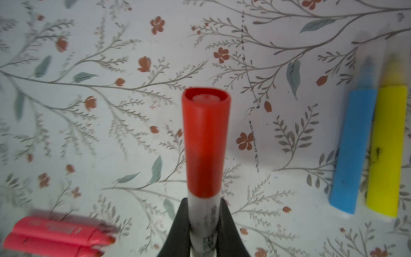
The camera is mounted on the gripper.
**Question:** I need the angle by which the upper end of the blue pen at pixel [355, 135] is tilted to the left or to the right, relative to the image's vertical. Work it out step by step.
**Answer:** Ends: upper [371, 55]; lower [340, 210]
Result: To the right by 11°.

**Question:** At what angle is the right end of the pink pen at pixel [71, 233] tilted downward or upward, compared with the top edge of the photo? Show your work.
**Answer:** Ends: right [114, 242]; left [16, 222]
Result: Downward by 11°.

